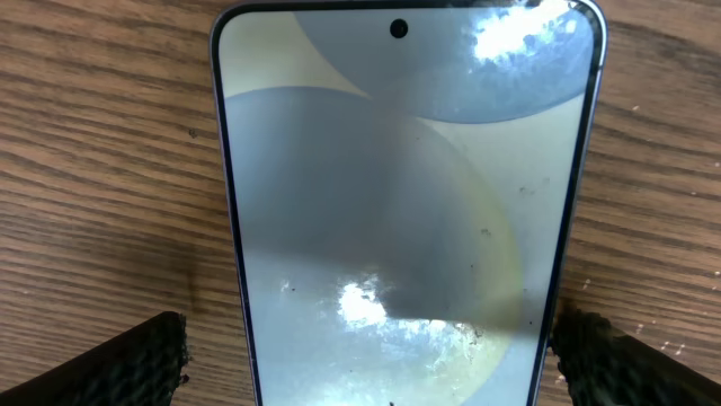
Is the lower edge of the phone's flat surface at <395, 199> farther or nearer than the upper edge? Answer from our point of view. farther
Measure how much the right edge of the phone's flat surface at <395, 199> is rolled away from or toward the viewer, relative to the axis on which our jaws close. toward the viewer by 4 degrees
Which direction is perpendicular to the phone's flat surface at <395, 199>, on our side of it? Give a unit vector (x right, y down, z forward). [-0.07, 0.34, -0.94]
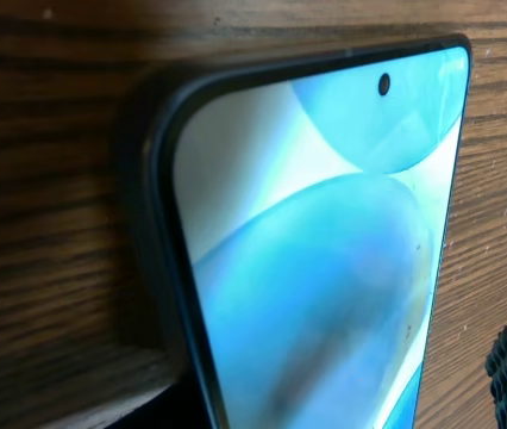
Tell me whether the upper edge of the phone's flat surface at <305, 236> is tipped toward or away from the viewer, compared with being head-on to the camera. toward the viewer
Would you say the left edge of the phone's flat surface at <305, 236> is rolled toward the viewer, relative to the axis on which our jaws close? yes
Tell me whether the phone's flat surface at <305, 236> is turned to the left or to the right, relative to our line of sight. to the right
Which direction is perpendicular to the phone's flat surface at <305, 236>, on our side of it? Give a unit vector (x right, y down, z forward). [0.43, 0.37, -0.82]
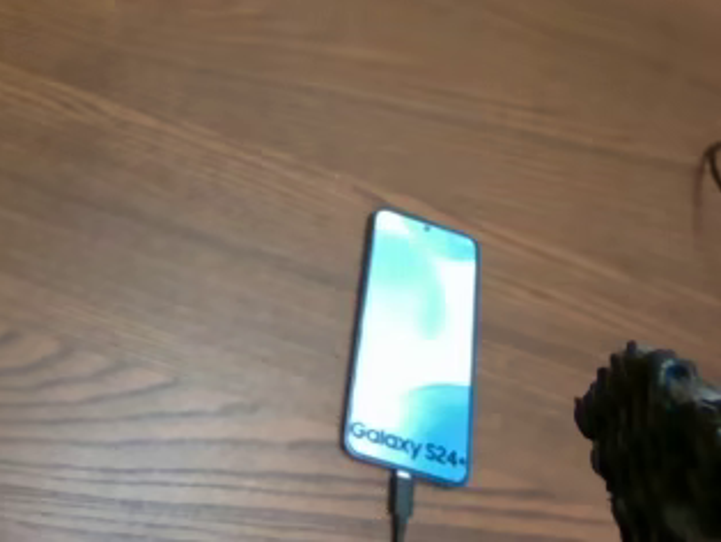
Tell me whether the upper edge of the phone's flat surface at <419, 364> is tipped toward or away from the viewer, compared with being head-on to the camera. away from the viewer
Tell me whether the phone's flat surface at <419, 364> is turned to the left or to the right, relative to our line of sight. to the right
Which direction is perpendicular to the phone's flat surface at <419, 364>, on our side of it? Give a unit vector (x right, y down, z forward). [0.40, -0.32, -0.86]
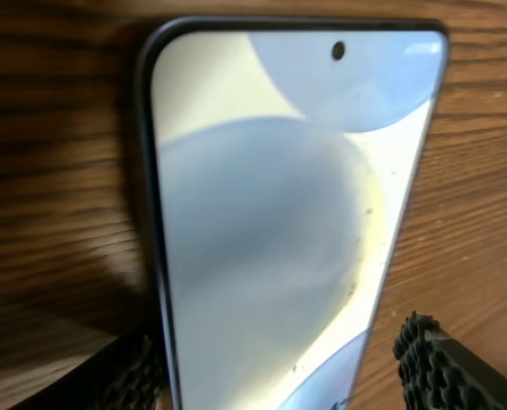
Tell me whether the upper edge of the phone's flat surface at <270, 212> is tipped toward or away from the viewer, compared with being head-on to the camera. toward the viewer
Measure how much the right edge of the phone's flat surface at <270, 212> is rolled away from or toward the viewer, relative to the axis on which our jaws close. away from the viewer by 27 degrees
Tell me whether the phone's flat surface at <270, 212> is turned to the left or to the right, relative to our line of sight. to the right
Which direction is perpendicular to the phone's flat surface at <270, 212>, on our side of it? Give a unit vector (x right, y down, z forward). [0.42, 0.48, -0.77]
